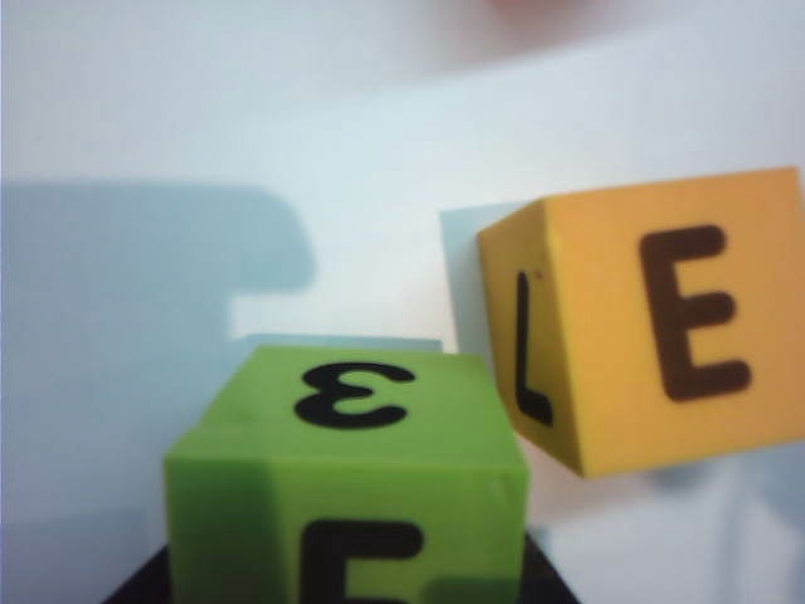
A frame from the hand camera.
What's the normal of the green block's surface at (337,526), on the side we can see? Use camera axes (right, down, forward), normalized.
[0.01, 0.19, -0.98]
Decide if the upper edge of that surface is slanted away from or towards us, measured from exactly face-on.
Towards.
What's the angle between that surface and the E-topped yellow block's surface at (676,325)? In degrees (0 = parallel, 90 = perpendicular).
16 degrees.
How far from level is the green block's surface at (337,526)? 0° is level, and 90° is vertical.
14 degrees.
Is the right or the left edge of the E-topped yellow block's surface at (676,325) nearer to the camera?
Left.
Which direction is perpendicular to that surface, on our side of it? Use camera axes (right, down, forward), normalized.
[0.10, -0.06, -0.99]
